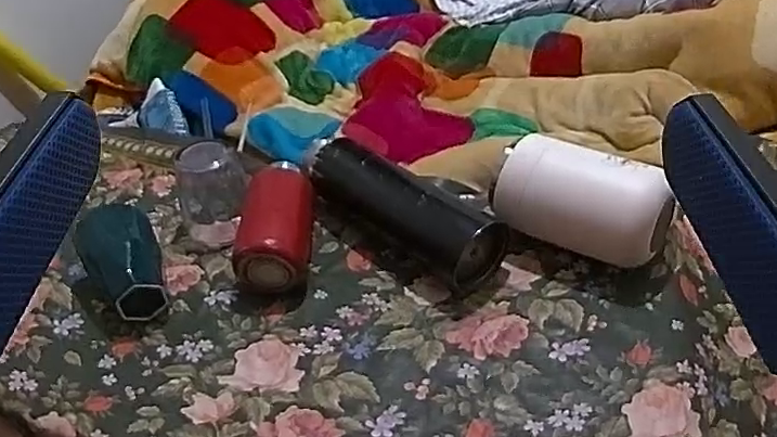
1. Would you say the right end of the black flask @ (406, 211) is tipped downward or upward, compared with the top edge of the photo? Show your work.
Ends: right (497, 269); left (317, 150)
Result: down
